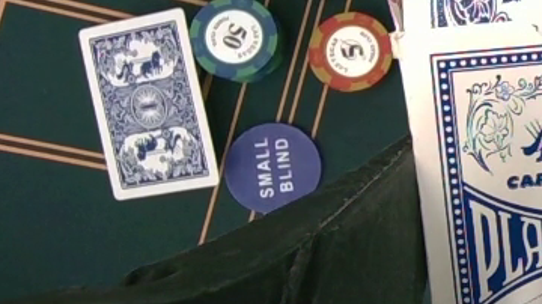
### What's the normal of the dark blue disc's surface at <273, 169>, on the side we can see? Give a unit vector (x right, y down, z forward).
[-0.31, 0.14, -0.94]

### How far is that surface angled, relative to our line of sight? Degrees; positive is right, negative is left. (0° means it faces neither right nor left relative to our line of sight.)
-18

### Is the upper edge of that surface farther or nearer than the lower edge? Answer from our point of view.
nearer

